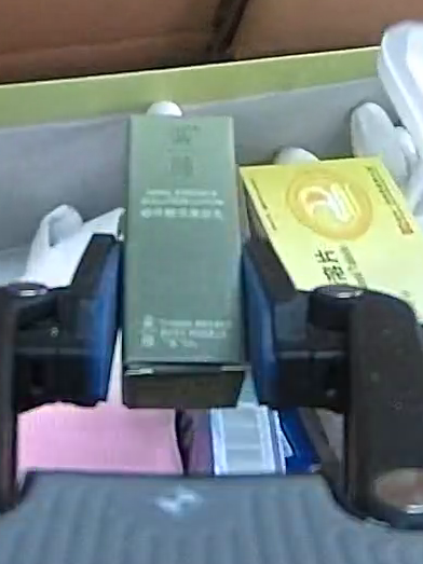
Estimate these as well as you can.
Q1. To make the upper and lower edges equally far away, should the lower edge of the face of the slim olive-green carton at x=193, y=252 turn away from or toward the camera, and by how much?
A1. Turn it 39° away from the camera

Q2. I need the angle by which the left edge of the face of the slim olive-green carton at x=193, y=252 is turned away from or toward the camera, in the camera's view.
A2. 1° toward the camera

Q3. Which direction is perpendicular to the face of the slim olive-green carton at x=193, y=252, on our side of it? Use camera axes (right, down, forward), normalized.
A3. x=0.03, y=-0.60, z=-0.80

